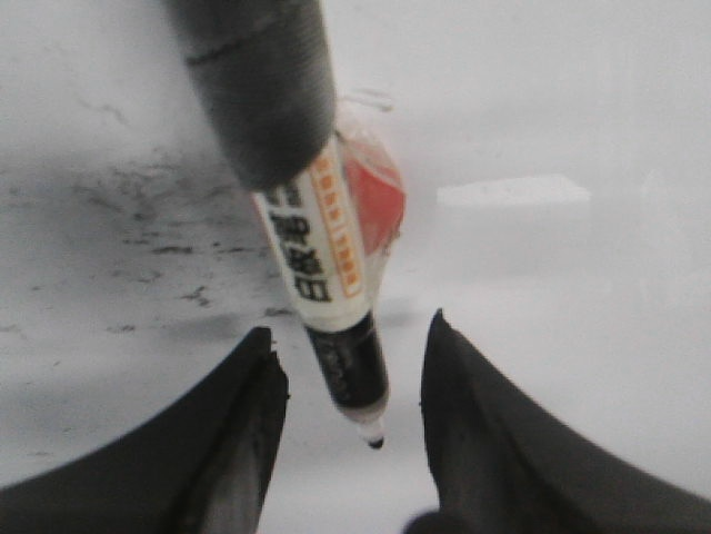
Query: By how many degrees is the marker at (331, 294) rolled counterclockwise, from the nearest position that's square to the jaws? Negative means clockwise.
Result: 13
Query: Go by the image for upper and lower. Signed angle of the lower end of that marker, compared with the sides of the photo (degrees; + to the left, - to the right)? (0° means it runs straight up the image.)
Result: -17
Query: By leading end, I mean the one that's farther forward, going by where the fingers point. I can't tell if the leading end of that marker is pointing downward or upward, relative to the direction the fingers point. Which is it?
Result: down
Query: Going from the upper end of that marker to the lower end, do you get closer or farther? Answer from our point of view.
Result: farther
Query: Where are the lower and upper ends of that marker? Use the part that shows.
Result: (377, 448) and (287, 148)
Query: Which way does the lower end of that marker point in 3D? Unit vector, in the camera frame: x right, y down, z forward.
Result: [0.17, 0.69, 0.70]
